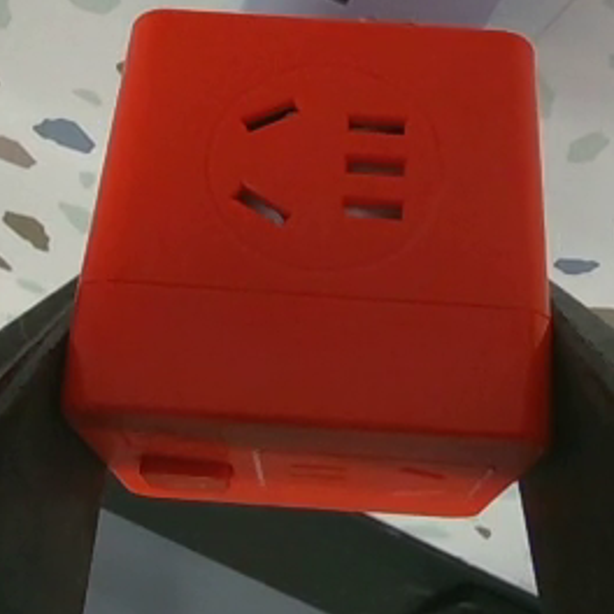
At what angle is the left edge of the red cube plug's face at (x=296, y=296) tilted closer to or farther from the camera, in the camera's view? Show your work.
Normal (right, down, forward): (0.02, -0.29, -0.96)
Result: 0 degrees

